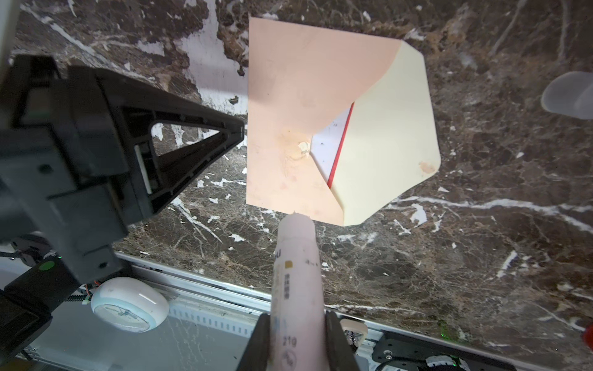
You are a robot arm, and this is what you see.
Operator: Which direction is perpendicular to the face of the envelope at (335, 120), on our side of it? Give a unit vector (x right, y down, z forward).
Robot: [-0.13, 0.50, -0.85]
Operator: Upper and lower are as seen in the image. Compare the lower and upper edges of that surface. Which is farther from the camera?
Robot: The lower edge.
